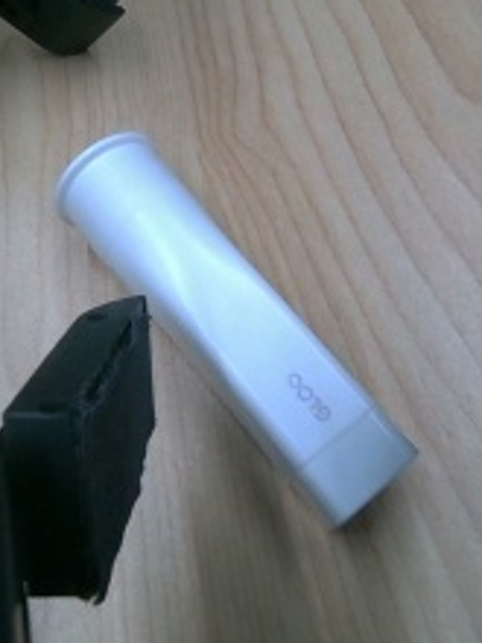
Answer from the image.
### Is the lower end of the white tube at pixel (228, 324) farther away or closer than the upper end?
Closer

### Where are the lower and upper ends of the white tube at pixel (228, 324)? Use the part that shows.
(377, 494) and (80, 154)

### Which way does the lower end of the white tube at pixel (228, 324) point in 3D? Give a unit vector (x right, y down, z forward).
x=0.63, y=0.72, z=-0.30

